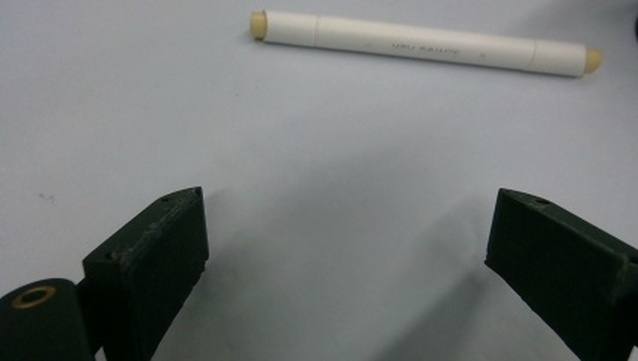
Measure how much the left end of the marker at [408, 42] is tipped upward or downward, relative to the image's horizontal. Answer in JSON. {"direction": "up", "degrees": 6}
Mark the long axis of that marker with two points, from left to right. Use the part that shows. [250, 25] and [600, 63]
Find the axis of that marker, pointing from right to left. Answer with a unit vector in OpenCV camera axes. [-0.99, -0.12, 0.04]
